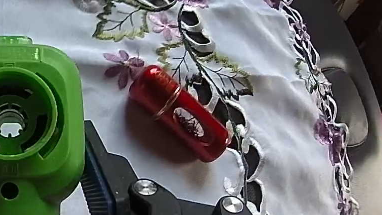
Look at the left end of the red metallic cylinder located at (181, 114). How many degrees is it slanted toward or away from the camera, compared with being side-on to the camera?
toward by 14 degrees

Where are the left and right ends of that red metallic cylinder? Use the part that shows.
(137, 76) and (223, 152)

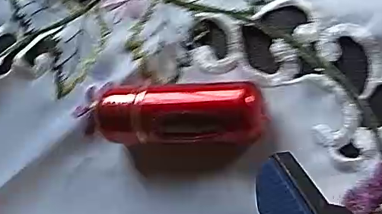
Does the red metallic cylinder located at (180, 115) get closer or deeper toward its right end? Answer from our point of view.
closer

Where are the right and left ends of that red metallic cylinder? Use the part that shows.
(265, 111) and (94, 117)

